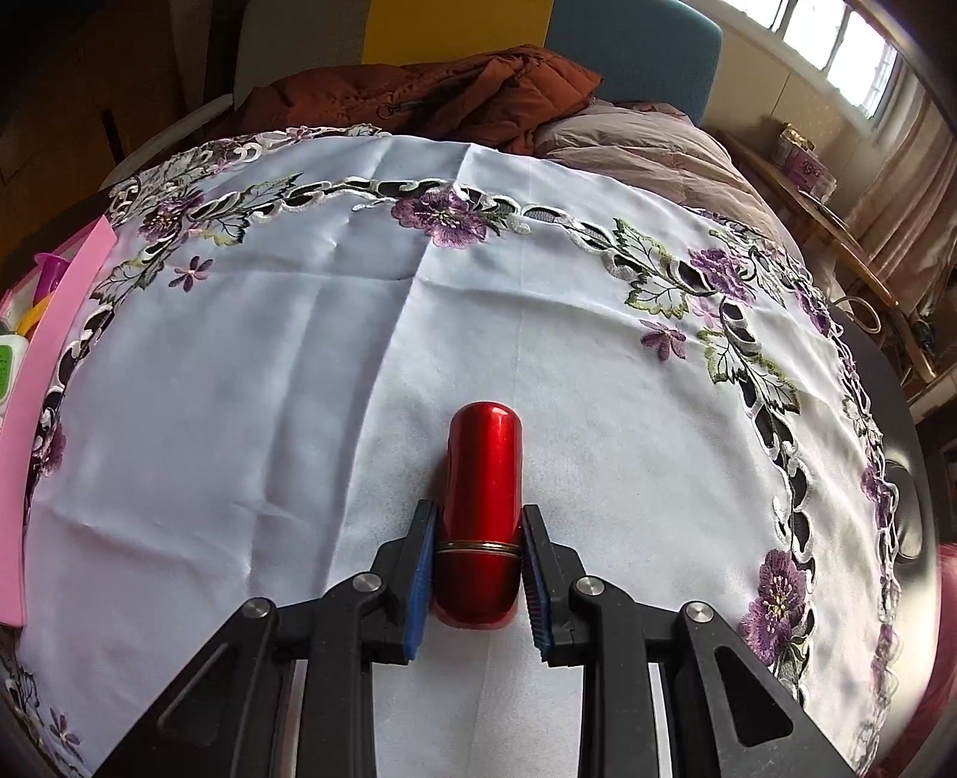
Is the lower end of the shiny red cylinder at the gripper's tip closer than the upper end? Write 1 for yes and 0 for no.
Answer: 1
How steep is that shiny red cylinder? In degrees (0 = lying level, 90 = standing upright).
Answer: 2°
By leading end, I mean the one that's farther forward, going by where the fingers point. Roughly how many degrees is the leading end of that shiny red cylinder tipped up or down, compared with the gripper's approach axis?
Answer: 50° up
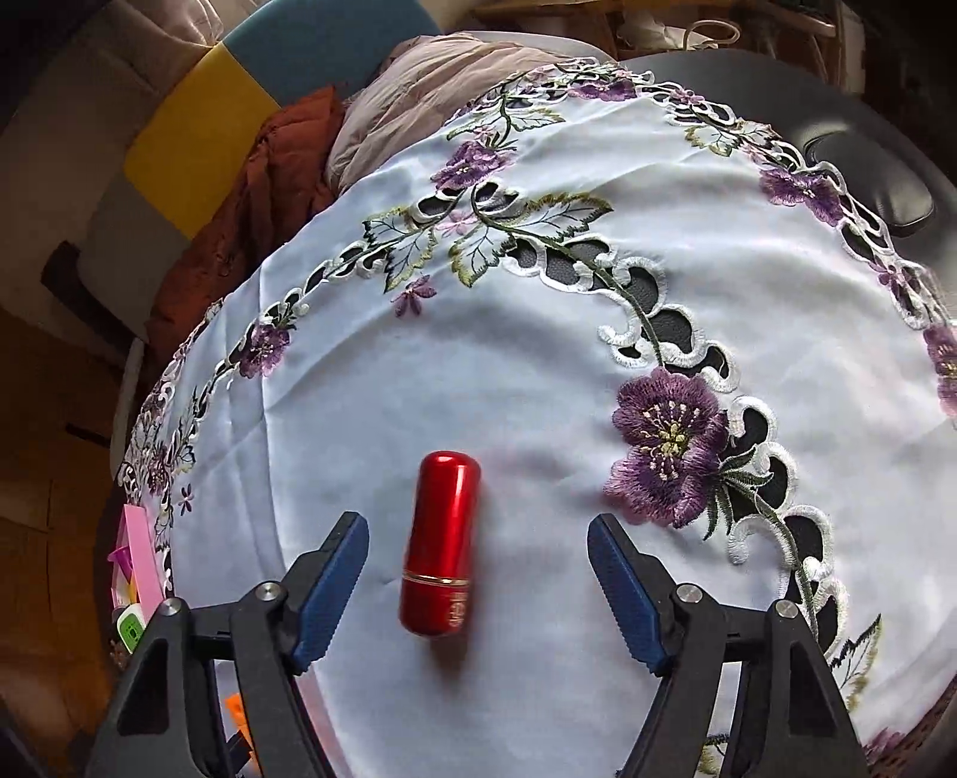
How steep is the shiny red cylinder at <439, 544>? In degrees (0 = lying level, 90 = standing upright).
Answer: 2°
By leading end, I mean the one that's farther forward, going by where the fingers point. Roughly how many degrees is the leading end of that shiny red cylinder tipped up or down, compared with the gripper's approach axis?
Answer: 57° up
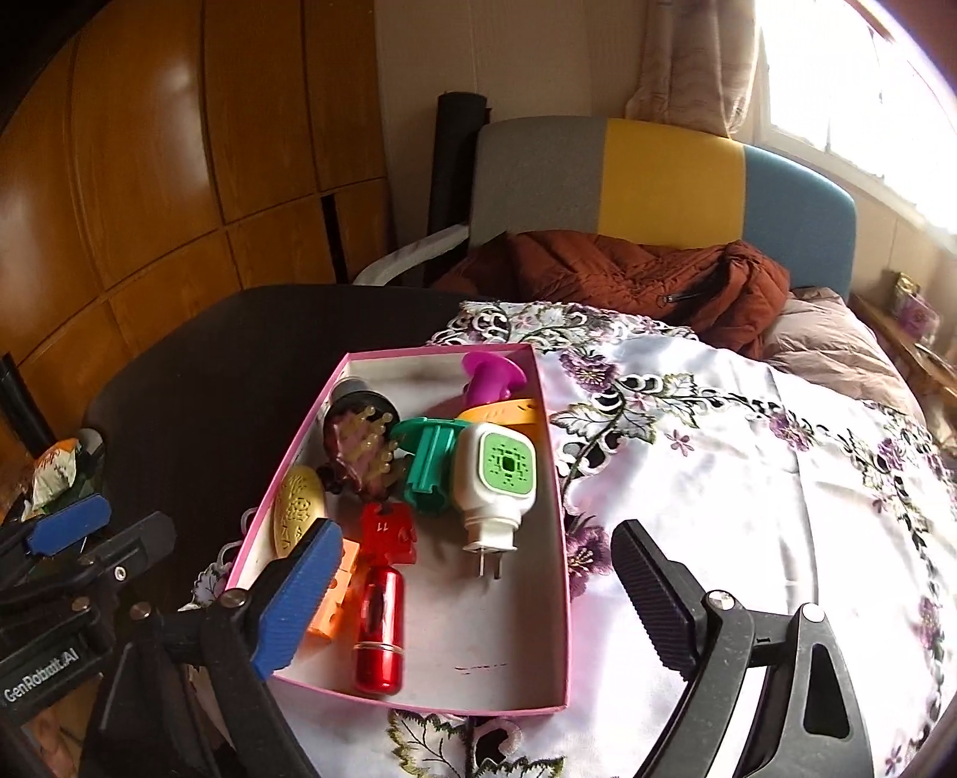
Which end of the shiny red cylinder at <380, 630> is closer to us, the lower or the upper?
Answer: lower
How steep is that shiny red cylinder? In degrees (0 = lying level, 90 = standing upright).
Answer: 1°
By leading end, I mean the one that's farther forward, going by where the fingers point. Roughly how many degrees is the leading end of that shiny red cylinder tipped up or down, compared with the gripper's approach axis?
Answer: 24° up
